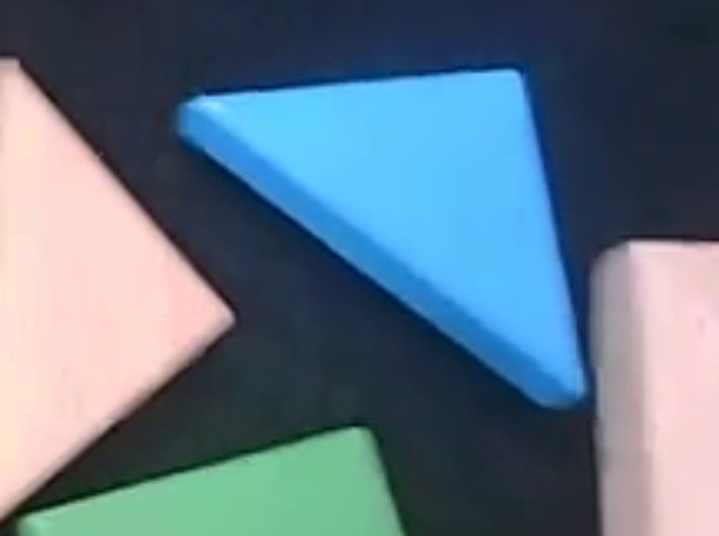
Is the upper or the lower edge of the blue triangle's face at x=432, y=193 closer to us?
lower
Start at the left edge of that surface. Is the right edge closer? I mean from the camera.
no
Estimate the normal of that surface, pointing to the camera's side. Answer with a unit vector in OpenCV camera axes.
[0.30, -0.23, -0.93]
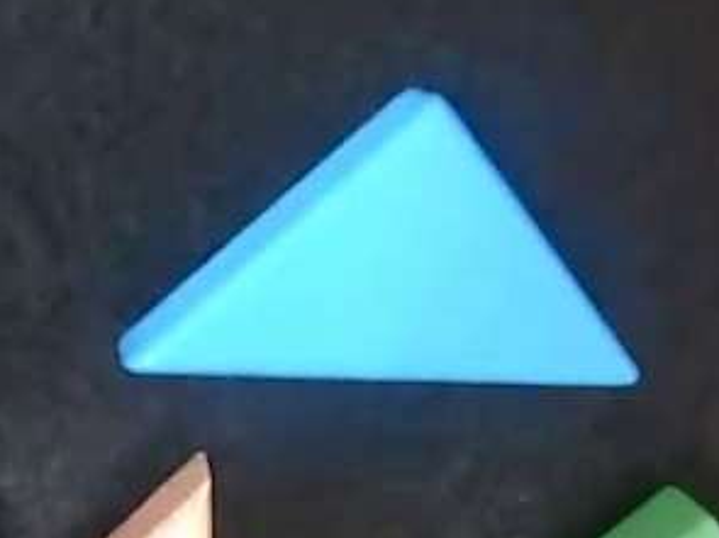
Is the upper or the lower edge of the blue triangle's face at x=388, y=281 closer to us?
upper
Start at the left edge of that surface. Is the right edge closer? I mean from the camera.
no
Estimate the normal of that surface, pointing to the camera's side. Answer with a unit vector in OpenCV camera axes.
[0.30, 0.37, -0.88]
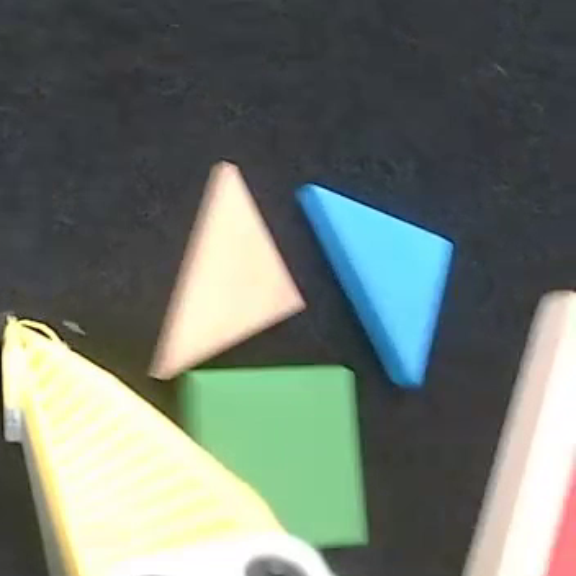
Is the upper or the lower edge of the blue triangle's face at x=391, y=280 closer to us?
lower
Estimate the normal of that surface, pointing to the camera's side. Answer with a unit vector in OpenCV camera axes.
[0.41, -0.12, -0.91]
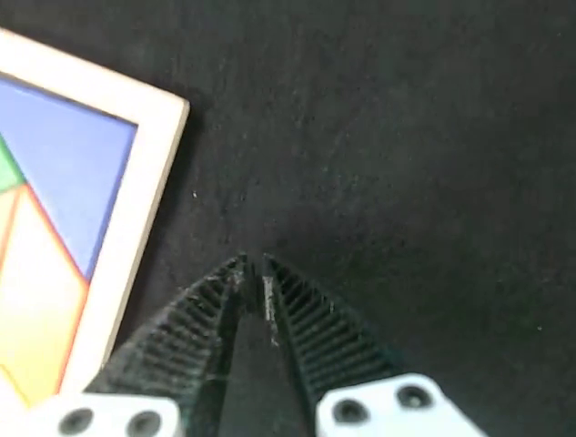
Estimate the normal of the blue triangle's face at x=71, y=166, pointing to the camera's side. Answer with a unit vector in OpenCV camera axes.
[0.02, 0.17, -0.99]
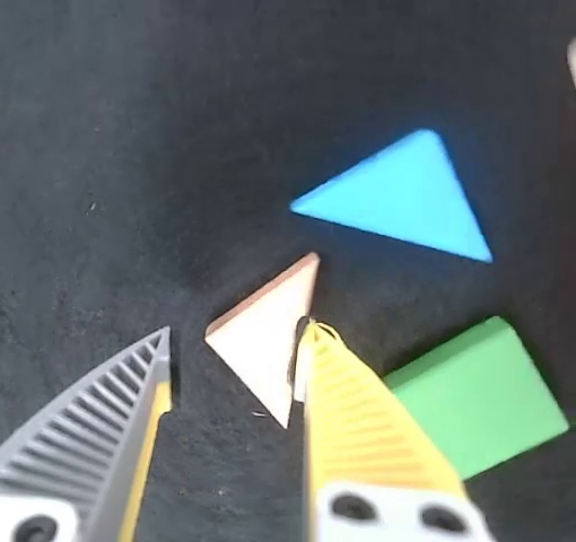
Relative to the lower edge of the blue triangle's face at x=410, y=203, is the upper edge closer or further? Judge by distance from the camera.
closer
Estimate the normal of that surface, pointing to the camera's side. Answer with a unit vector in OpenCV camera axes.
[0.06, 0.39, -0.92]
